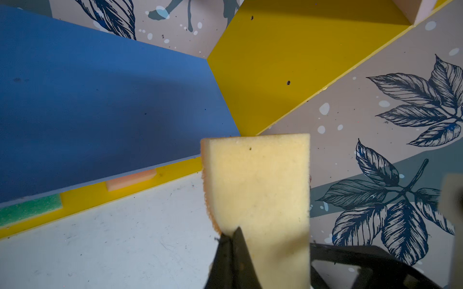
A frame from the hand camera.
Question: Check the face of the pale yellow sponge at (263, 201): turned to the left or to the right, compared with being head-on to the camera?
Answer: to the right

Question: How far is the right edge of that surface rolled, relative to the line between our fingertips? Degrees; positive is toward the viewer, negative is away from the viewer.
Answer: -24

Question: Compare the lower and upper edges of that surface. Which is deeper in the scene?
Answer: the lower edge

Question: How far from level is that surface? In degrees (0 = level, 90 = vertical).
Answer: 35 deg

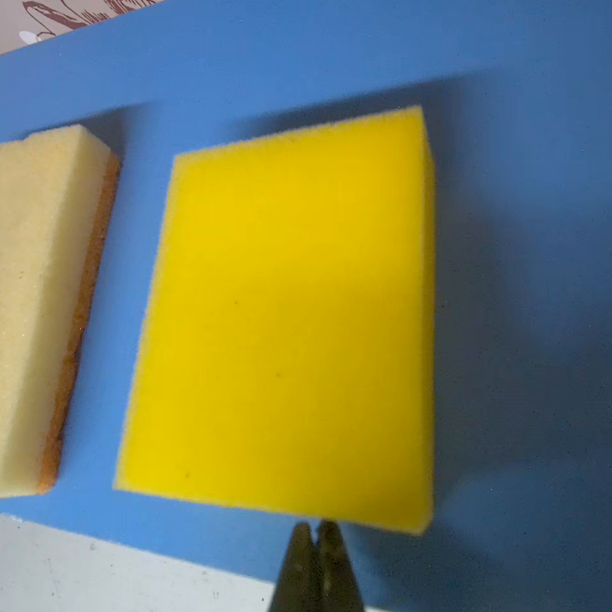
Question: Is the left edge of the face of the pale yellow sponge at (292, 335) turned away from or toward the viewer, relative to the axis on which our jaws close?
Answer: away from the viewer

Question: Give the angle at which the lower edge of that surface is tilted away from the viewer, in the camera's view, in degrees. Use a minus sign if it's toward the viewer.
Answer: -12

